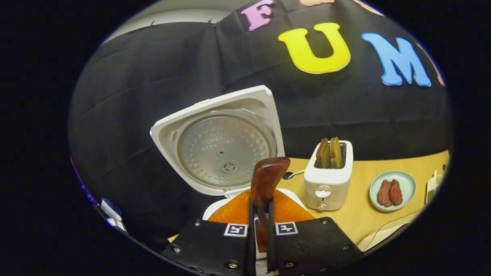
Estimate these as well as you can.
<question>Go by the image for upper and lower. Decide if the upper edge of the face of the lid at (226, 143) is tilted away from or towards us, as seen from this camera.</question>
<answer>towards</answer>
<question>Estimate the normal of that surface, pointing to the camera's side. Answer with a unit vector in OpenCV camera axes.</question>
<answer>(0.10, 0.42, -0.90)</answer>
